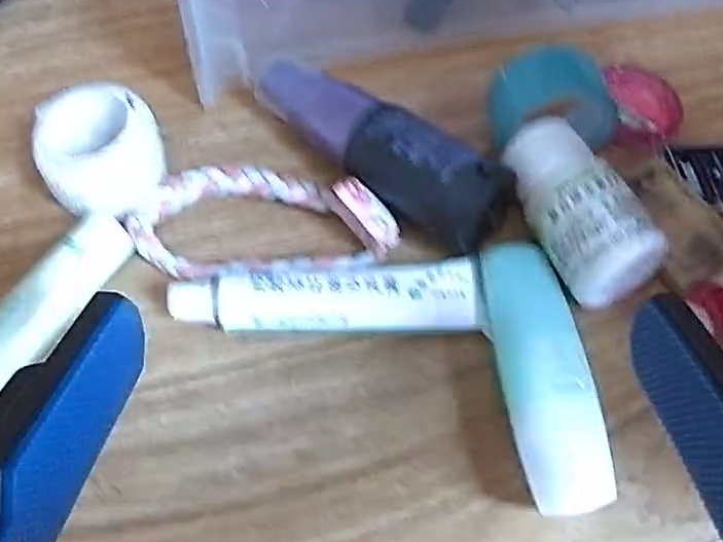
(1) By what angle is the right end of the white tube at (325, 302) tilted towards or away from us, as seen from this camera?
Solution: 2 degrees away from us.
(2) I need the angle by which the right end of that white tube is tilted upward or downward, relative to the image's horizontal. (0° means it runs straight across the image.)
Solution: 1 degree upward.
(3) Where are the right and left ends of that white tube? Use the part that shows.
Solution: (483, 296) and (167, 300)
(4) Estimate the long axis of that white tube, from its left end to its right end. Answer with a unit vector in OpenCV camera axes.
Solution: (1.00, -0.02, 0.08)
